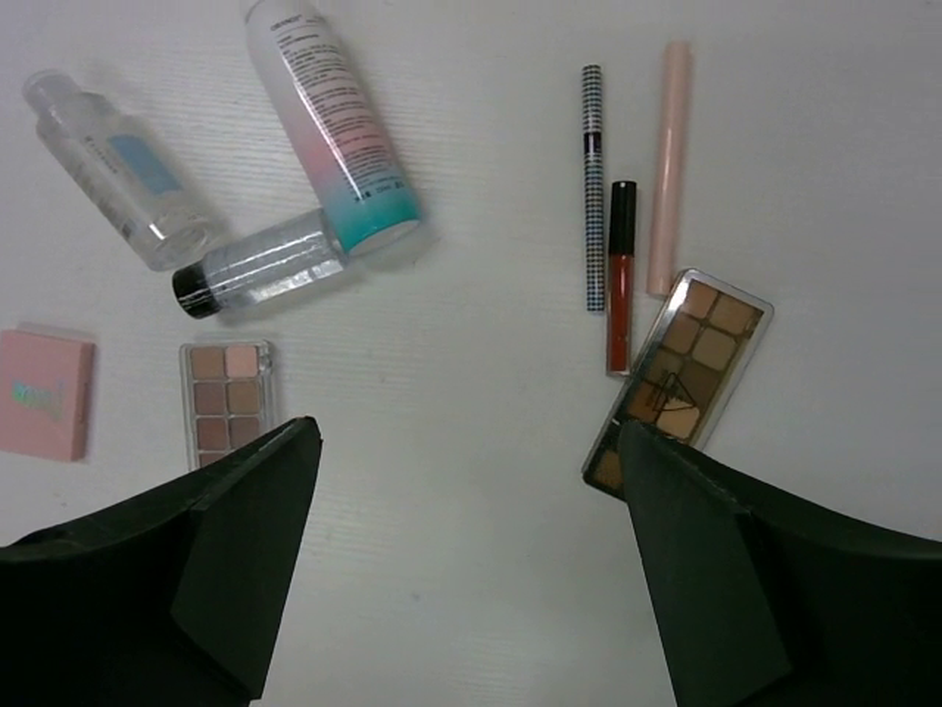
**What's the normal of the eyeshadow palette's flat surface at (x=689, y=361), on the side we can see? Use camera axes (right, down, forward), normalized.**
x=-0.09, y=0.09, z=-0.99

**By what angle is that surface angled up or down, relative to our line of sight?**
6° down

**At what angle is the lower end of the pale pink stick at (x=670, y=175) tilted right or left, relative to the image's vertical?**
4° left

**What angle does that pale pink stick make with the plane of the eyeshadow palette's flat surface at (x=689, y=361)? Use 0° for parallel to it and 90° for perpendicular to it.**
1°

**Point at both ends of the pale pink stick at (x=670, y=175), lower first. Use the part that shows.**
(x=660, y=295) and (x=680, y=42)

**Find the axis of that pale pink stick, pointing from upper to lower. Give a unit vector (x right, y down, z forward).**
x=-0.06, y=1.00, z=0.07

